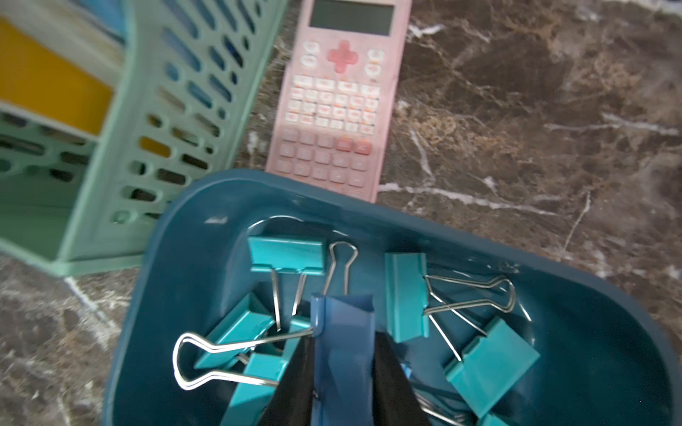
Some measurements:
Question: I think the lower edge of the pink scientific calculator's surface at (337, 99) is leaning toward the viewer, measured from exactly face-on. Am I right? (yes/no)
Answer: yes

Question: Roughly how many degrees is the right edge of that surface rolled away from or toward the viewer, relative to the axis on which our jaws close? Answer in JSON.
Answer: {"direction": "toward", "degrees": 4}

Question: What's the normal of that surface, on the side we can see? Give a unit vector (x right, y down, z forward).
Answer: x=-0.07, y=-0.07, z=-0.99

